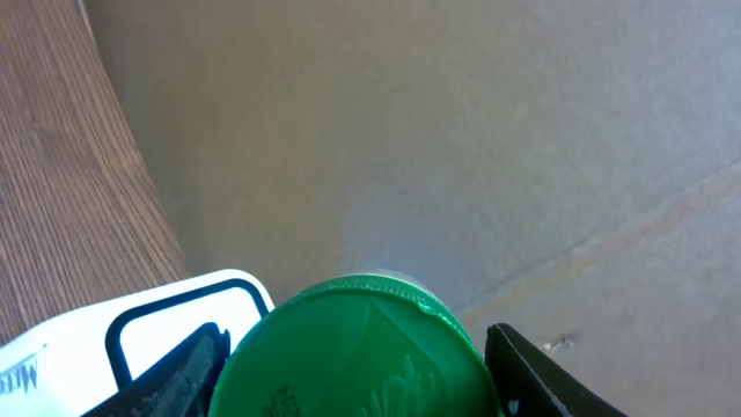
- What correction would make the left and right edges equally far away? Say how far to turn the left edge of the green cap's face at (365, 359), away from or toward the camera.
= 0°.
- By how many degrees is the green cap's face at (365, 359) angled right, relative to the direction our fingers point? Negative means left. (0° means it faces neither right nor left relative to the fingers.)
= 0
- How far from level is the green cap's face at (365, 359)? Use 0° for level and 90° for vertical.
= 67°.
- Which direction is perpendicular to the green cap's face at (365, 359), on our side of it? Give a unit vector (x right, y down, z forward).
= x=0.01, y=-0.14, z=-0.99
